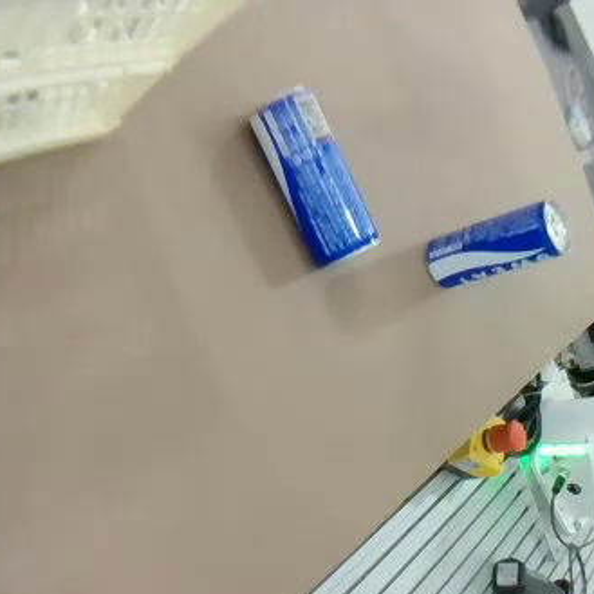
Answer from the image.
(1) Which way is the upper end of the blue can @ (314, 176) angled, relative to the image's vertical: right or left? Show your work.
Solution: Ends: upper (279, 96); lower (350, 255)
Result: Left
